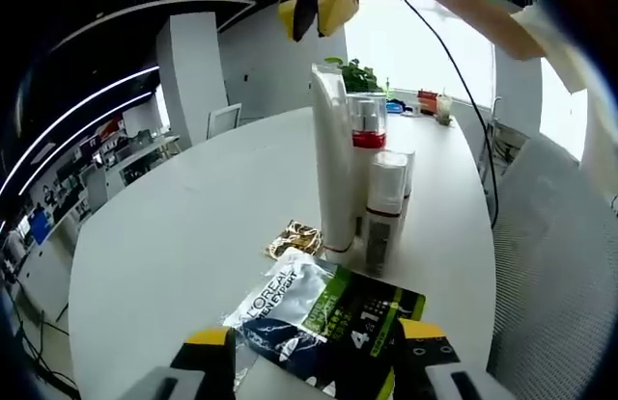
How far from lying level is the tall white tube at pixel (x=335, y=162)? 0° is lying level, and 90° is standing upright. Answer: 84 degrees
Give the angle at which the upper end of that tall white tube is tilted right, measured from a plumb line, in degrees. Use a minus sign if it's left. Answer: 1
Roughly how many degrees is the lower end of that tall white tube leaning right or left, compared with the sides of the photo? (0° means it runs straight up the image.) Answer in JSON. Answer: {"direction": "right", "degrees": 3}
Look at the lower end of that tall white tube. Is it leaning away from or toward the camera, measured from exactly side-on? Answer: away
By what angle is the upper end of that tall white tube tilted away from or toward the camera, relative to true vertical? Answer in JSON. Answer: {"direction": "away", "degrees": 6}
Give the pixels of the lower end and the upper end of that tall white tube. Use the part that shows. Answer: (x=337, y=263) and (x=328, y=63)
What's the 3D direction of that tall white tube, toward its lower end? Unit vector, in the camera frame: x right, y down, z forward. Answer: x=0.09, y=0.90, z=0.43
